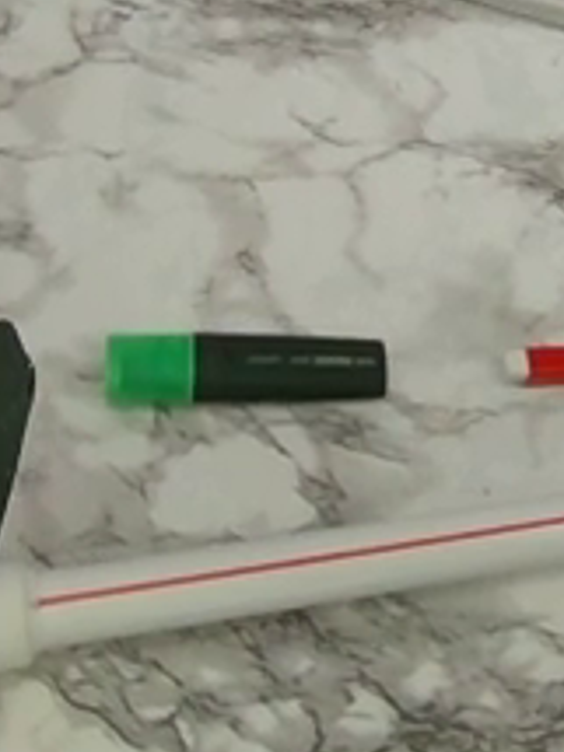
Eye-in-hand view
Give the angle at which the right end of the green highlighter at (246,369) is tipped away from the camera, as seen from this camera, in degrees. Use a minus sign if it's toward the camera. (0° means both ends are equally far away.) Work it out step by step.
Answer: Ends: right (383,368); left (105,369)
Axis, left to right (right, down, forward): [0.99, 0.00, 0.14]
Result: 7
